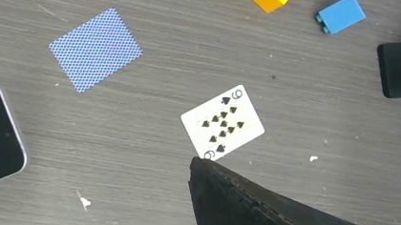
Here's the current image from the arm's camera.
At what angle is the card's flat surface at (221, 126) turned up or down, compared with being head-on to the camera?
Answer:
Up by 5 deg.
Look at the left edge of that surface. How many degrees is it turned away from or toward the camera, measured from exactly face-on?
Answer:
Toward by 30 deg.
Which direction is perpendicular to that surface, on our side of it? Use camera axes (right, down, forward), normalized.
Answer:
x=0.46, y=-0.11, z=-0.88
